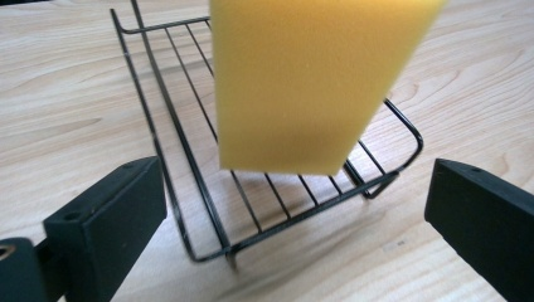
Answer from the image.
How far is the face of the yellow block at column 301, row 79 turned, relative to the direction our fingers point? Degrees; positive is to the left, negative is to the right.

2

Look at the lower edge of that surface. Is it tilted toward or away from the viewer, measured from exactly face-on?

Away from the viewer.

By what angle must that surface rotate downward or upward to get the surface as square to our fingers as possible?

Turn it 37° upward.

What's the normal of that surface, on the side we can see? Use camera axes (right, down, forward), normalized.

x=-0.03, y=0.81, z=-0.59

